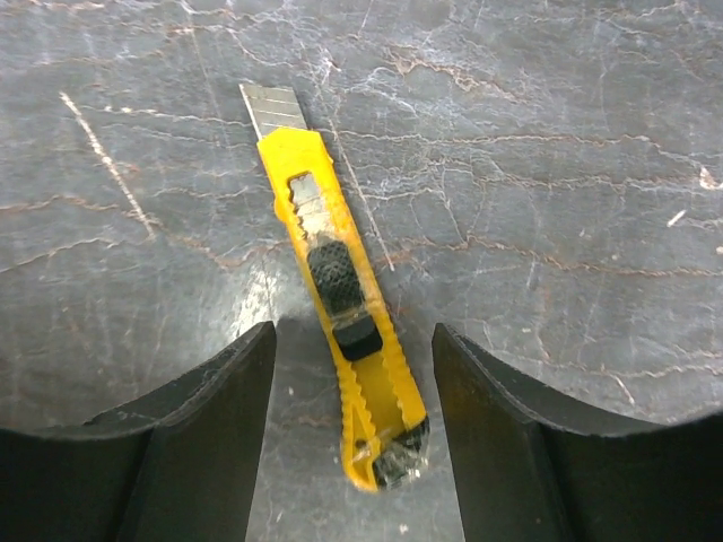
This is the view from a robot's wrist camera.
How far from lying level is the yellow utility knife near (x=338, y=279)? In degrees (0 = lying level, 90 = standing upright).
2°

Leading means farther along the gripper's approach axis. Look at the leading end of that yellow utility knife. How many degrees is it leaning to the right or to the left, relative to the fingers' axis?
23° left

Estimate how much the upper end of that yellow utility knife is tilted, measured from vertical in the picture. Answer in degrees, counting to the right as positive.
-19

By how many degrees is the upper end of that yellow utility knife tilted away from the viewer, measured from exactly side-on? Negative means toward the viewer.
6

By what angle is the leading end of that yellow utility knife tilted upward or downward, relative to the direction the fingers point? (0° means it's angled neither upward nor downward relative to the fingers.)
36° up

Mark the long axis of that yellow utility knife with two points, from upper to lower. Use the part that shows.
(x=268, y=76) and (x=408, y=481)

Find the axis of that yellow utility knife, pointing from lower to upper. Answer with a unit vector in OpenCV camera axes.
[-0.33, -0.94, 0.08]

